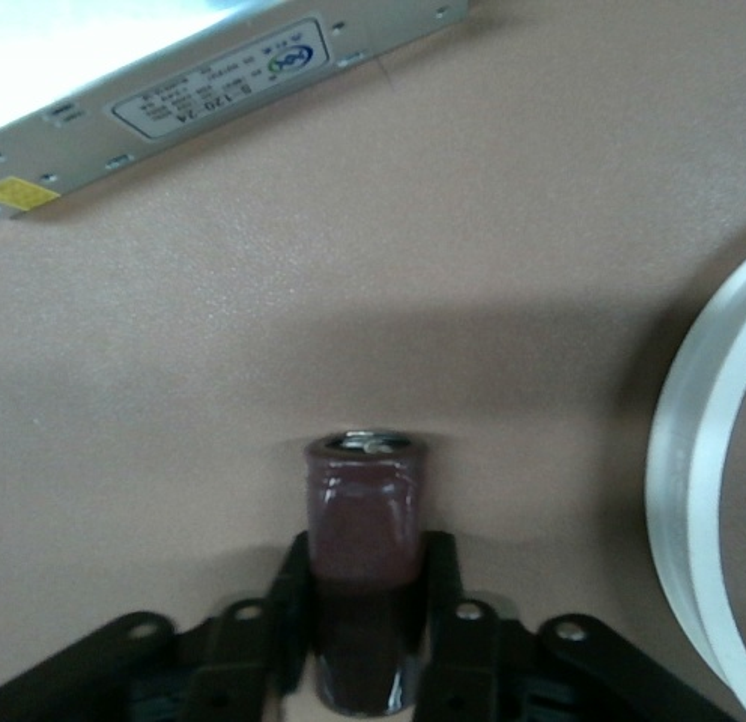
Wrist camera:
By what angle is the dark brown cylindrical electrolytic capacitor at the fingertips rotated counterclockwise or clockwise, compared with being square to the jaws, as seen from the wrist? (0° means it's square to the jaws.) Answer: 0 degrees
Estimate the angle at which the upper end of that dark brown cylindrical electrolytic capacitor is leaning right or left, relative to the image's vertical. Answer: Left by 2 degrees
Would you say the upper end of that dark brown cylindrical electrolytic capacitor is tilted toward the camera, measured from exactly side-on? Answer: Yes
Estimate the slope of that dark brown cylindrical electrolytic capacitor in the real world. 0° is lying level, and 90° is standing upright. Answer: 1 degree
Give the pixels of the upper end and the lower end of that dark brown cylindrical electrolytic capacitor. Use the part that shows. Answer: (364,431) and (372,715)
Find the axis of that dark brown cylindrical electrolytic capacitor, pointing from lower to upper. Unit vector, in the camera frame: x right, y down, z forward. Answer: x=-0.02, y=-1.00, z=-0.08
